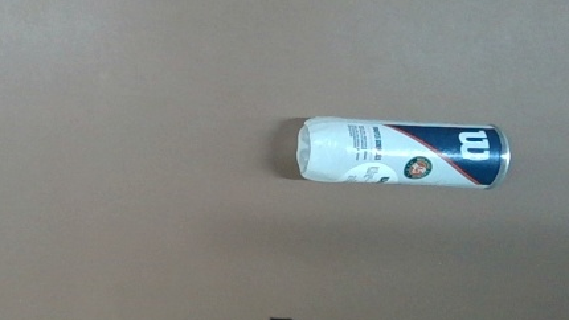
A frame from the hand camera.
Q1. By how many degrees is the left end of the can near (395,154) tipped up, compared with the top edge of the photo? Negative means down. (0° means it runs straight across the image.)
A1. 3

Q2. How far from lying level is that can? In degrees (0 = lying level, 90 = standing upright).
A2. 1 deg

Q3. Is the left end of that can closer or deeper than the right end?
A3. closer

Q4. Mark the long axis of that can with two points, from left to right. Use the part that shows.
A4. (297,149) and (510,159)

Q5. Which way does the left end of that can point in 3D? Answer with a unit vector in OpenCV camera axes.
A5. x=-0.98, y=-0.05, z=-0.21

